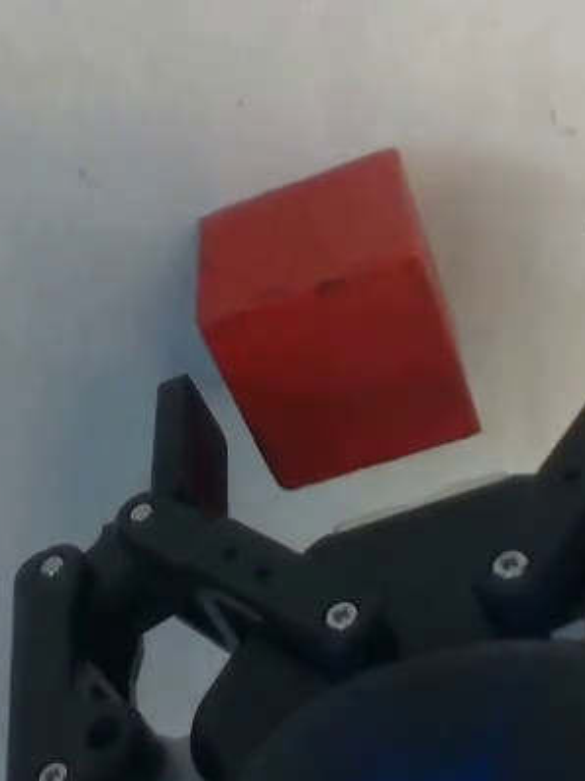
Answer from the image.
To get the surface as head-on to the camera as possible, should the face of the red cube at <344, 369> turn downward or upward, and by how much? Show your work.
Normal (right, down, forward): (0.01, 0.55, -0.84)
Result: Turn it 32° up
